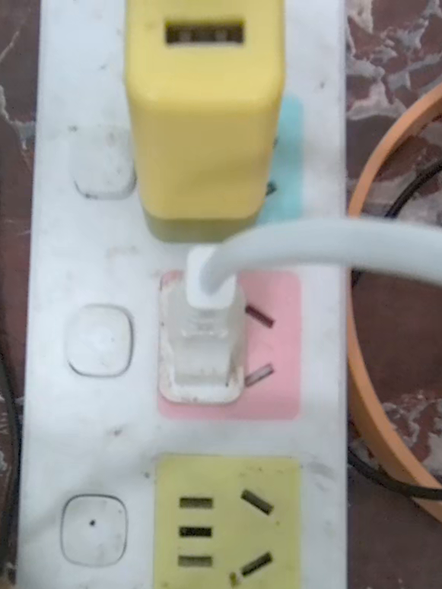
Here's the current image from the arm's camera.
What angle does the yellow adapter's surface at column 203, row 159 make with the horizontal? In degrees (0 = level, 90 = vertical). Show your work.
Normal (right, down, forward): (0.00, 0.93, -0.36)
Up: (0.05, -0.35, -0.94)
Result: 89°
